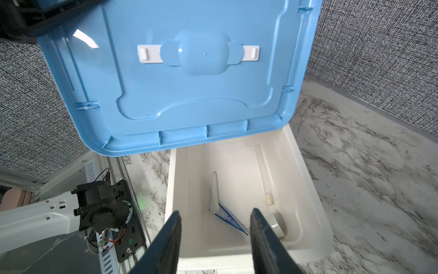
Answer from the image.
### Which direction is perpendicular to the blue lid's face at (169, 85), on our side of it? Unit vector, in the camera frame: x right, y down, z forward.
x=0.25, y=0.51, z=-0.82

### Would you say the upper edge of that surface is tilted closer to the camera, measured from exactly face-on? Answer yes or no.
Yes

